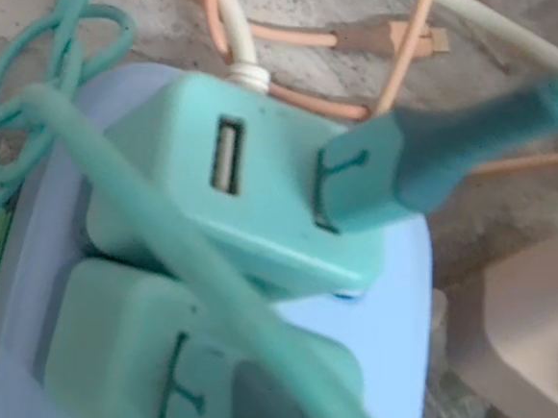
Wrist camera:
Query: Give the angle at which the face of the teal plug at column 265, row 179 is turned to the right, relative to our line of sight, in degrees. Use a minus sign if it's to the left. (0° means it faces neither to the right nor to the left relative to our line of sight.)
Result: 30
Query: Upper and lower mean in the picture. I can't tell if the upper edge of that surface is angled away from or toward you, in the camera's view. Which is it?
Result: Away.
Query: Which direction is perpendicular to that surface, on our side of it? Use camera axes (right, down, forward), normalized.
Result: x=0.50, y=-0.18, z=-0.85
